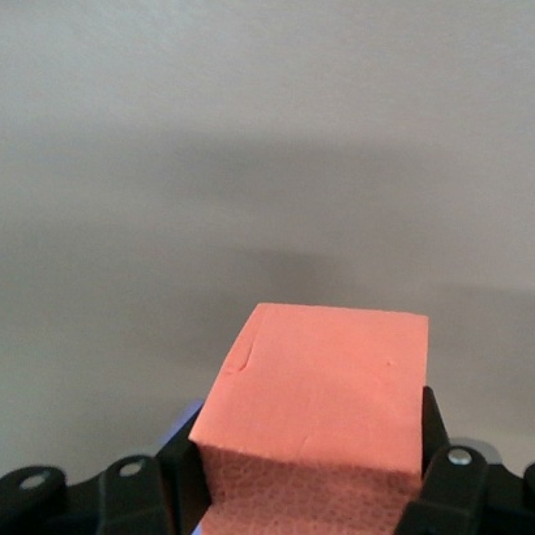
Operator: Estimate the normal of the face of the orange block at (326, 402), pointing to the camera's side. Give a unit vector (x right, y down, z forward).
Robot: [-0.10, -0.86, -0.50]
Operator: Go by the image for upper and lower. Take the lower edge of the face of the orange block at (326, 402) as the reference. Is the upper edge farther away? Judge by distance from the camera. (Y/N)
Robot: Y
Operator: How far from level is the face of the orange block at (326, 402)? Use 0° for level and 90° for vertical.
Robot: 79°
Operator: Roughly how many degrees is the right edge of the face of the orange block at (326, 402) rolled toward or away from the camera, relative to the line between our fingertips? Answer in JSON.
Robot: {"direction": "toward", "degrees": 1}
